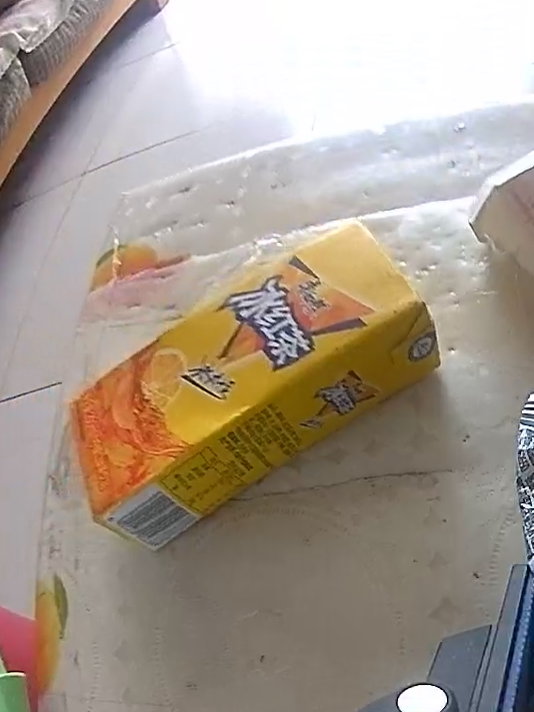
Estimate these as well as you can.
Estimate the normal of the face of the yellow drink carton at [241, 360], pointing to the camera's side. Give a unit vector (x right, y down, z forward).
x=-0.40, y=-0.54, z=-0.74
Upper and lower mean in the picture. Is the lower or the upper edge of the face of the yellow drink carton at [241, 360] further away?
Upper
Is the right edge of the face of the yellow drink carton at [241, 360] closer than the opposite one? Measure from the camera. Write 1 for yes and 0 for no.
1
